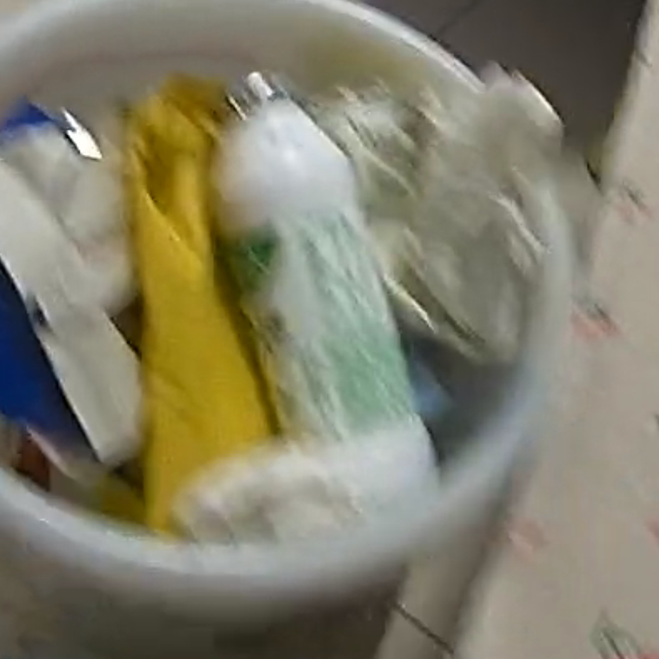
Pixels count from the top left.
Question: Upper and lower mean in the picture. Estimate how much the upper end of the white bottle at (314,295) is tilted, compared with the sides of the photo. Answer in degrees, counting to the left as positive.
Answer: 17

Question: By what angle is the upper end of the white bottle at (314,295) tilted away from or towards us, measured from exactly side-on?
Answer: 4° away

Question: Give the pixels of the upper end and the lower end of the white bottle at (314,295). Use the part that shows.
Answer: (247,78) and (378,513)

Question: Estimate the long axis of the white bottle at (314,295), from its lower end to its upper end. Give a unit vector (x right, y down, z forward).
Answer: (-0.29, -0.96, 0.02)

